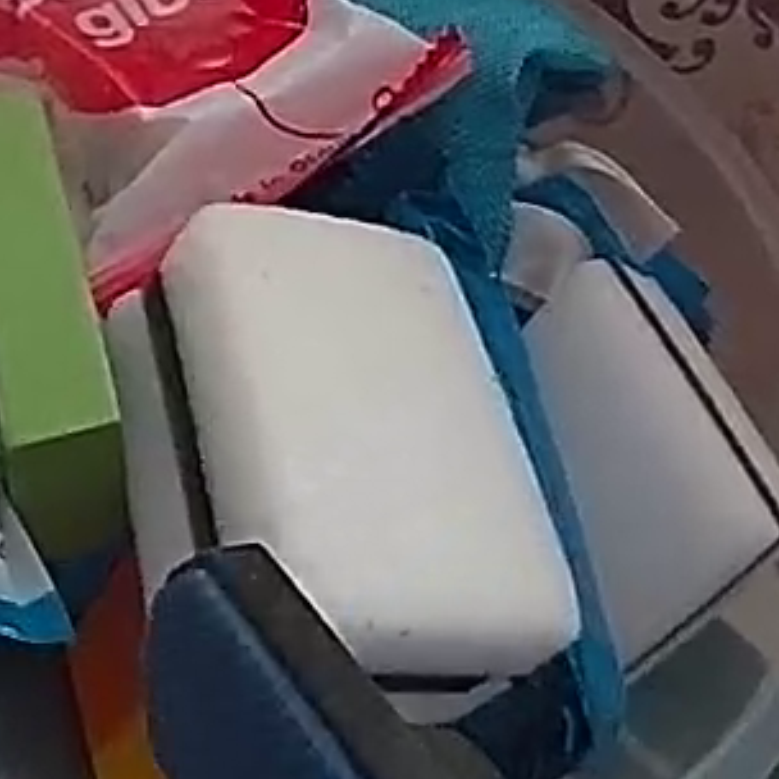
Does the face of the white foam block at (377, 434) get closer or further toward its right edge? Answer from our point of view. further
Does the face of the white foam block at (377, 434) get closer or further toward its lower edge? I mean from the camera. closer
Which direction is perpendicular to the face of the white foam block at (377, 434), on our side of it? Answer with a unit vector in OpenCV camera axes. x=0.56, y=-0.53, z=-0.64
